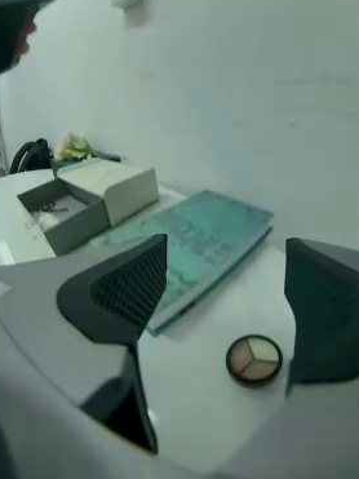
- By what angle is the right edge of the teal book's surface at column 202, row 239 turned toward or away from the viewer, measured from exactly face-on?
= toward by 7°
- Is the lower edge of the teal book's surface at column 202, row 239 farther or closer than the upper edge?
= closer
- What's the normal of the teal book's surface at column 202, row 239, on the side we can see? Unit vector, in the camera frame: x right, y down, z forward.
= (-0.13, -0.77, -0.63)
